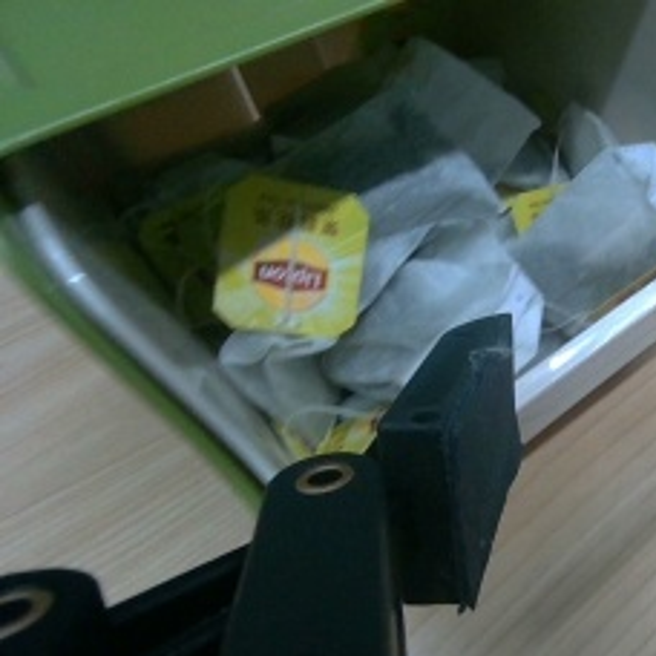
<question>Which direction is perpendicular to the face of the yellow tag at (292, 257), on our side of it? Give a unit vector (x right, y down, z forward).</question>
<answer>[0.00, 0.11, -0.99]</answer>
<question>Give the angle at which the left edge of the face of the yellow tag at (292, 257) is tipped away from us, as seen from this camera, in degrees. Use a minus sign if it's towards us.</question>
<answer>2</answer>
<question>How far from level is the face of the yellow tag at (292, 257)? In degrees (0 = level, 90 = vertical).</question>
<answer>49°</answer>
